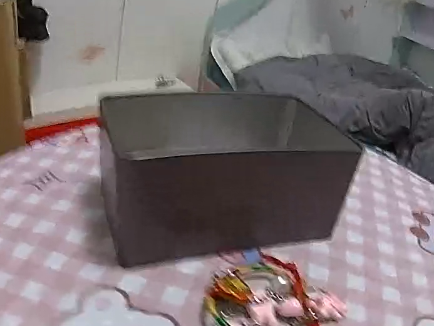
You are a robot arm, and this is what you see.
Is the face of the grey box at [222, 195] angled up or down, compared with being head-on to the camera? down
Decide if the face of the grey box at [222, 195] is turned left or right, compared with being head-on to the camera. right
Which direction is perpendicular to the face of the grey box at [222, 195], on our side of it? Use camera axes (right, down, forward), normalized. [0.34, 0.47, -0.81]
